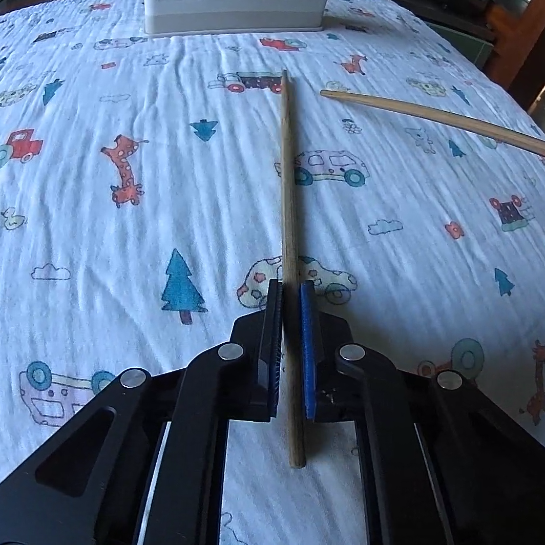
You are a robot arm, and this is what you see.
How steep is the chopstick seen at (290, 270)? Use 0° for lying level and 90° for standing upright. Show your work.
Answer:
Ends: upper (284, 69); lower (296, 468)
Axis, lower to upper (right, down, forward): (0.00, -0.92, 0.40)
Up: (0.13, -0.41, -0.90)
Result: 1°.
